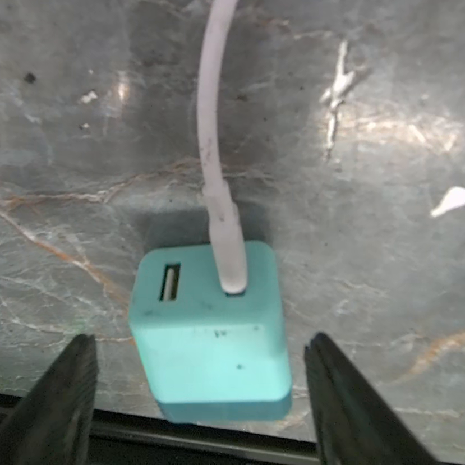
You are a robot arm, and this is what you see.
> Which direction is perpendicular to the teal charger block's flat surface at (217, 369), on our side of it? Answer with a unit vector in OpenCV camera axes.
x=-0.01, y=0.67, z=-0.75
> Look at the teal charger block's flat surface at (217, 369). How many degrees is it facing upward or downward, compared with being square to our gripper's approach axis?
downward by 1°
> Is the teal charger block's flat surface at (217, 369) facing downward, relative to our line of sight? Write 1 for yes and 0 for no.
1
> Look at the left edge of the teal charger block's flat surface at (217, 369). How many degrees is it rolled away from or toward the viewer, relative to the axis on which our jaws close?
away from the viewer by 5°
